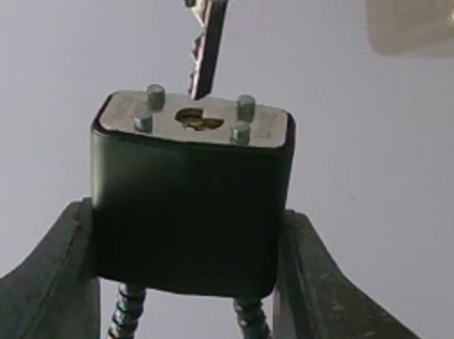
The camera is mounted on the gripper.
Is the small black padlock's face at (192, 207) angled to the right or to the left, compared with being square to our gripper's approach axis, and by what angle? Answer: 6 degrees to the left
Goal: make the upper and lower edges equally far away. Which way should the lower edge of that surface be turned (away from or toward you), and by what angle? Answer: turn it 27 degrees toward me
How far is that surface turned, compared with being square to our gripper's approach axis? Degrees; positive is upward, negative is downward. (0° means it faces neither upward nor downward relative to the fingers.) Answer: 29
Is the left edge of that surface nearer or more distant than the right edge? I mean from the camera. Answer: more distant
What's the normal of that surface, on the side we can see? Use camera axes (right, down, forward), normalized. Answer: x=-0.10, y=0.41, z=-0.91
